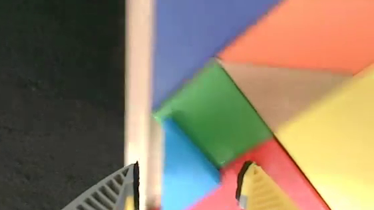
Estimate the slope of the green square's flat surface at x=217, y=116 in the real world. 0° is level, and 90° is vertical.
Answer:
1 degree.
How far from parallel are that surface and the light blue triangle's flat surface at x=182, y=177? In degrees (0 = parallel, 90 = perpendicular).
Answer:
2 degrees.
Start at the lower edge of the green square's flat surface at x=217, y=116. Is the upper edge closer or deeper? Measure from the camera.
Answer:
Closer.
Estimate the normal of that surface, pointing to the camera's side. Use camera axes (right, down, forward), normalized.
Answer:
[-0.17, 0.20, -0.97]
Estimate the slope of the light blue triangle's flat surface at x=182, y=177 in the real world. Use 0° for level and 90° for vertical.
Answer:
1 degree.
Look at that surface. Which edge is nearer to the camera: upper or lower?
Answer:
Upper.
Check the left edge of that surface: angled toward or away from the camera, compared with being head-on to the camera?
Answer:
Away.
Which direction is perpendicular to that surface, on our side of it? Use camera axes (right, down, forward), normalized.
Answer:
[-0.20, 0.23, -0.95]
